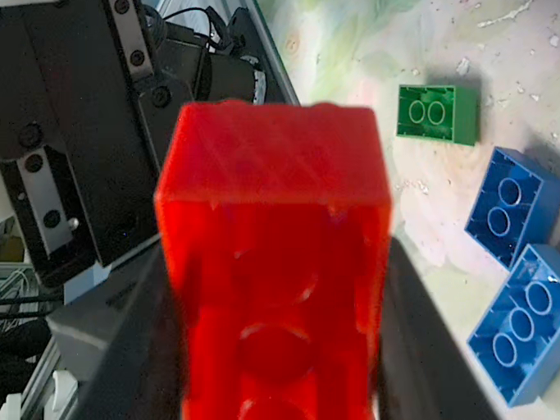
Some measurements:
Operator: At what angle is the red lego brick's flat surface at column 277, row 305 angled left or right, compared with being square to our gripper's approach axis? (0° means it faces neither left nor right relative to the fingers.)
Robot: left by 2°
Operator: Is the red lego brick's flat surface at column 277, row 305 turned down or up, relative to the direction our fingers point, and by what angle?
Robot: up by 13°
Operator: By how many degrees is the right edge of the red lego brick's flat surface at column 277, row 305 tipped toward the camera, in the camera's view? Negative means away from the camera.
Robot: 2
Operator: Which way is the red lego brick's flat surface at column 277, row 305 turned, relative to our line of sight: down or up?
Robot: down
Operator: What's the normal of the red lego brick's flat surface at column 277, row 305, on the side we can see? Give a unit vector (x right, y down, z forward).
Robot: (-0.02, 0.61, -0.79)
